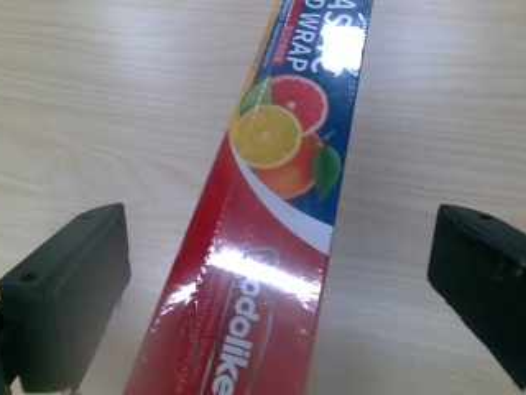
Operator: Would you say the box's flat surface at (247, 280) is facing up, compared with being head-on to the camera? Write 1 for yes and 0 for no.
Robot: 1
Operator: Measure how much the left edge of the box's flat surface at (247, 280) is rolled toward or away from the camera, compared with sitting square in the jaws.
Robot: away from the camera by 2°
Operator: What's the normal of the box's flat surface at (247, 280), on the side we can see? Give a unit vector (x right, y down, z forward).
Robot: [0.02, -0.54, -0.84]
